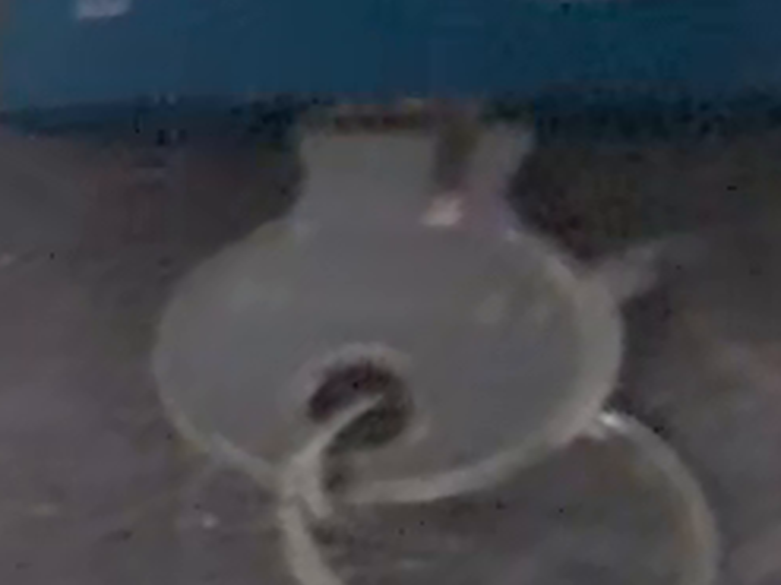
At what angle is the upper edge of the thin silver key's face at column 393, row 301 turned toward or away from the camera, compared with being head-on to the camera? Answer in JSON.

{"direction": "toward", "degrees": 12}

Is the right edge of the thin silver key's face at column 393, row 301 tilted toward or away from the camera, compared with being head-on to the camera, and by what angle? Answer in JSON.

{"direction": "toward", "degrees": 9}

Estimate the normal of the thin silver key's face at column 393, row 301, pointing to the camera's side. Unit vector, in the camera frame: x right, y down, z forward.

[-0.16, 0.20, -0.97]

